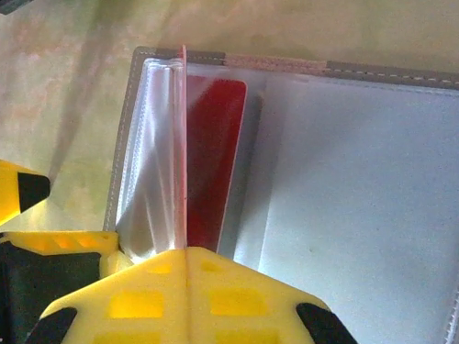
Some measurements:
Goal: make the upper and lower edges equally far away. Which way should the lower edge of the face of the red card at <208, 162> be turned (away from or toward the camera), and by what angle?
turn it 3 degrees away from the camera
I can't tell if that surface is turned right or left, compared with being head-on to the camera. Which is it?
left
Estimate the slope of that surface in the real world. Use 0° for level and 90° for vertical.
3 degrees
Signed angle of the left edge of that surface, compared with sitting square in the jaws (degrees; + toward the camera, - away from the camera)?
-39
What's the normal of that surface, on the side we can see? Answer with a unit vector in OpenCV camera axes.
(-0.53, -0.03, -0.84)
